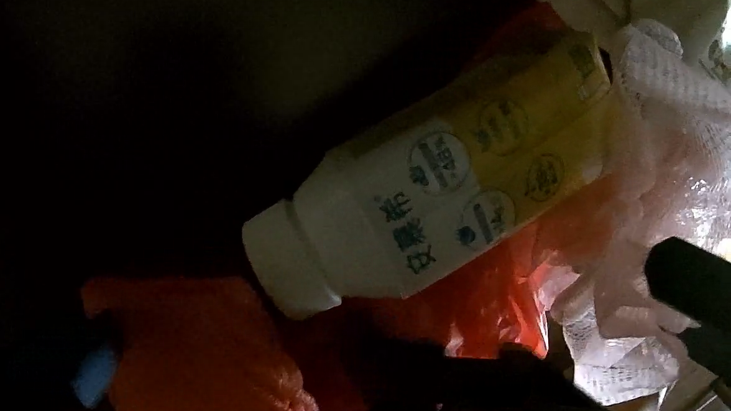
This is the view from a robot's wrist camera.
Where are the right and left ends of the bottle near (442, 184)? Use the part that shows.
(613, 72) and (261, 286)
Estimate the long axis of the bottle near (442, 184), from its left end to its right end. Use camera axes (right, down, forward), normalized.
(0.87, -0.50, -0.04)
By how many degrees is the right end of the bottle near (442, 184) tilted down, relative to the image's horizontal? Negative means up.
-31
